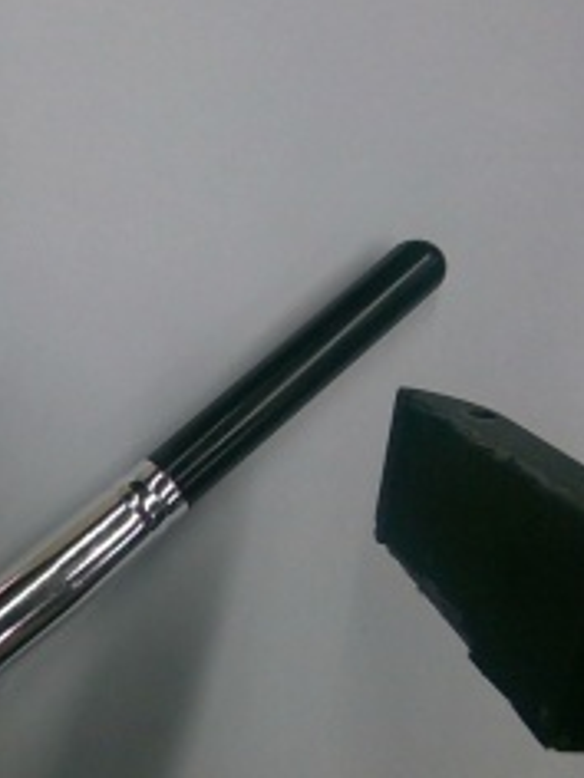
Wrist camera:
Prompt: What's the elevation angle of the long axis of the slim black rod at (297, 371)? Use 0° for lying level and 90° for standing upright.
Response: 0 deg

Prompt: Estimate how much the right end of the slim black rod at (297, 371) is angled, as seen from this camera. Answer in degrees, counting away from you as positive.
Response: 27

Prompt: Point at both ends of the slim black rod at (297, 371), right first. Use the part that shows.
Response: (438, 250) and (170, 480)

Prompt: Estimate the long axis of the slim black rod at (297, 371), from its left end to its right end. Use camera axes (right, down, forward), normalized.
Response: (0.68, -0.61, 0.41)

